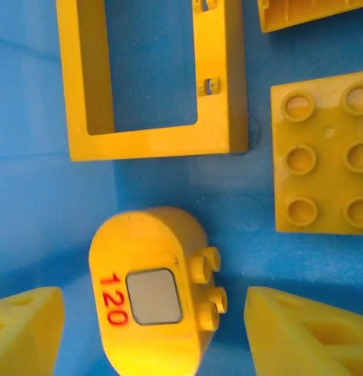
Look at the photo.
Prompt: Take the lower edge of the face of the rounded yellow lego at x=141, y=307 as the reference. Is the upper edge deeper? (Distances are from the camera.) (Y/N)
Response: N

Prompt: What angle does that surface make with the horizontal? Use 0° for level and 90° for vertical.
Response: 4°

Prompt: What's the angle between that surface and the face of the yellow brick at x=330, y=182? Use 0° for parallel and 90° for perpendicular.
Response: 4°

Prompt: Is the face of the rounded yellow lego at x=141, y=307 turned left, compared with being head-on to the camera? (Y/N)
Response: Y

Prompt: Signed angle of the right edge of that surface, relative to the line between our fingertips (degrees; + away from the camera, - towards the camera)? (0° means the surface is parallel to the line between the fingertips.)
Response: -24

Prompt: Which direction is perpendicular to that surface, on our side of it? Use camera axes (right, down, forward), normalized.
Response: (-0.33, 0.10, -0.94)

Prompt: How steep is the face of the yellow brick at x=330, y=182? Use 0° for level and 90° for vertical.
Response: 3°

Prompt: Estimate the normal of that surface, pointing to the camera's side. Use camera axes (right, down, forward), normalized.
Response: (-0.38, 0.13, -0.91)

